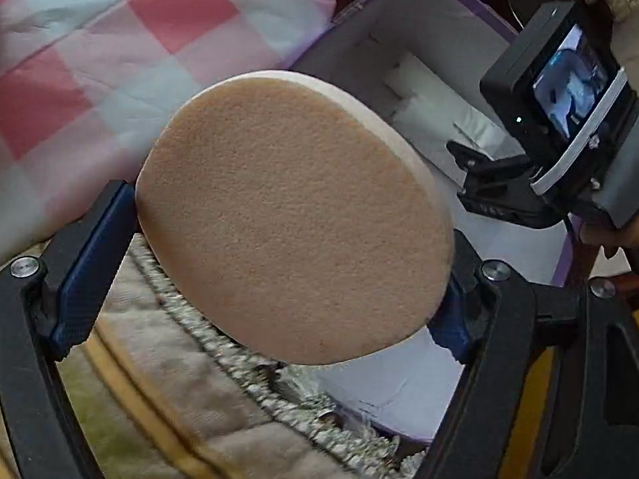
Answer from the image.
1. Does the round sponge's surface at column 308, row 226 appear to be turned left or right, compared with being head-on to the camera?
left
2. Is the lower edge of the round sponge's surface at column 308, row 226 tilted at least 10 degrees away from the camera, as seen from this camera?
yes
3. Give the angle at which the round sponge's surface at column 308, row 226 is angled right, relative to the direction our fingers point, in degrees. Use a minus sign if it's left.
-32
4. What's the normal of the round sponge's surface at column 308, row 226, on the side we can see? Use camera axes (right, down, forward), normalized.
x=-0.39, y=0.42, z=-0.82
